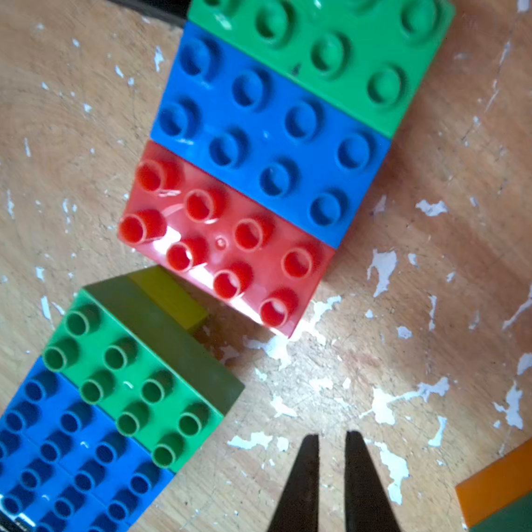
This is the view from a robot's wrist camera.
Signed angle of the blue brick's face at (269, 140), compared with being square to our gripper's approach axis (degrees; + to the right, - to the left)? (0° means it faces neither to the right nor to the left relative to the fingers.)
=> -6
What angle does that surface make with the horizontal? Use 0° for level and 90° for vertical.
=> 2 degrees.
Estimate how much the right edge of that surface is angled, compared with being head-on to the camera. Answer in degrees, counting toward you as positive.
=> 17
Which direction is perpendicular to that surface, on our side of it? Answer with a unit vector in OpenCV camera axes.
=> (-0.31, 0.20, -0.93)
